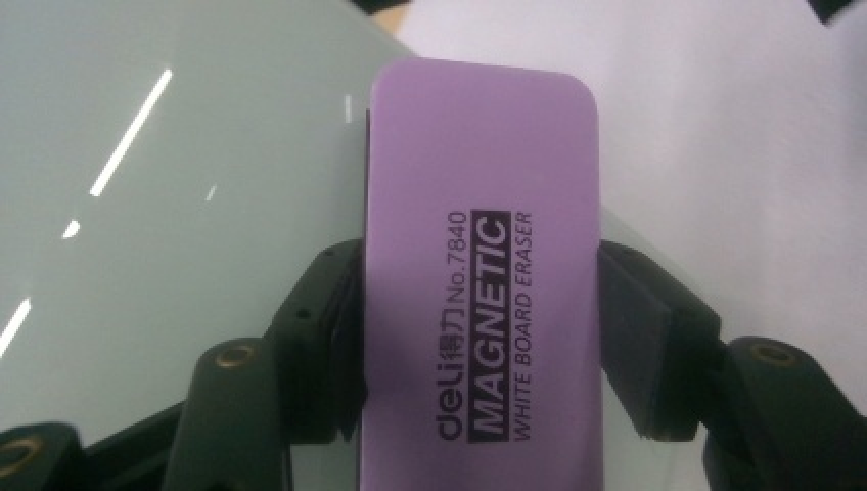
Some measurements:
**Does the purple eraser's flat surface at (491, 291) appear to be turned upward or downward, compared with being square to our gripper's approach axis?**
up

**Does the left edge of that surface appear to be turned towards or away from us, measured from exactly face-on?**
towards

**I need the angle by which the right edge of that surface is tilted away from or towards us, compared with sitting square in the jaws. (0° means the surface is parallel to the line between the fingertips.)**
away by 8 degrees

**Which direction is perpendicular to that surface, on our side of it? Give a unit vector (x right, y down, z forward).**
(0.14, -0.12, -0.98)

